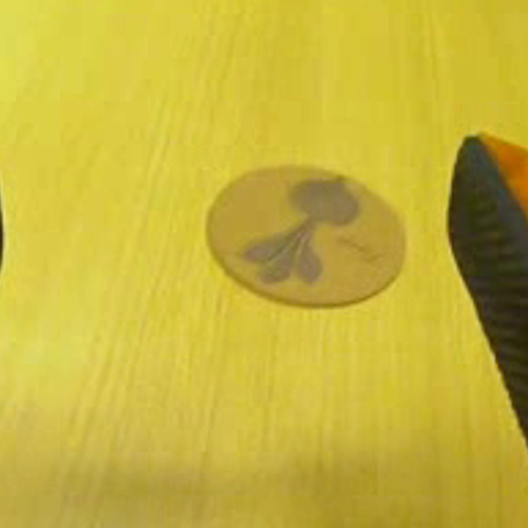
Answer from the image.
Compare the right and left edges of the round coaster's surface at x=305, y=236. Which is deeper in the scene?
Right
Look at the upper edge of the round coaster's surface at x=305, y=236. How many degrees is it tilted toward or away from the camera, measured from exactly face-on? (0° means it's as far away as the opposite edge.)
Away by 35°
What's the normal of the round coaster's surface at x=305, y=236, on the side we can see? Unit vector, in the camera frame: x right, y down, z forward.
(0.23, -0.52, -0.82)
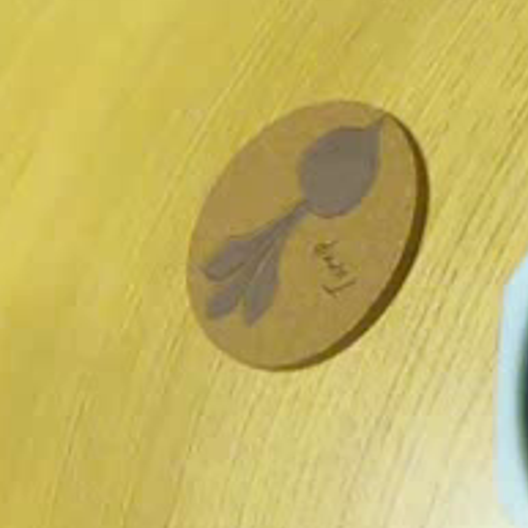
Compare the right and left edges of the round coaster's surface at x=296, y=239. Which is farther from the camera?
Left
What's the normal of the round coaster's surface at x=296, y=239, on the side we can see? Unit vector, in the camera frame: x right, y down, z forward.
(-0.63, -0.33, -0.70)
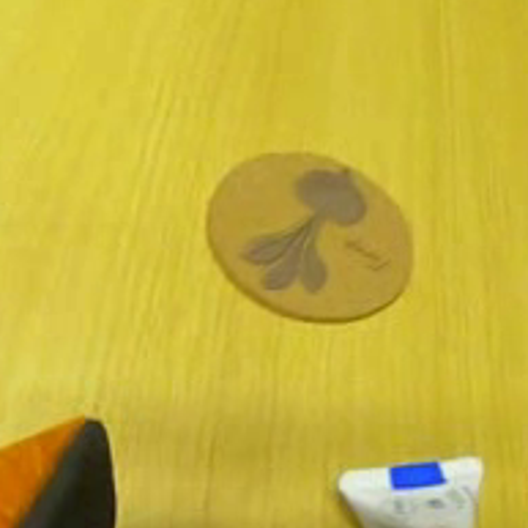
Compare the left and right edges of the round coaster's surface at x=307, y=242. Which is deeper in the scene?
Right
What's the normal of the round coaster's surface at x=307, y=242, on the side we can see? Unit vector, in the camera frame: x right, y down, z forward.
(0.27, -0.50, -0.82)
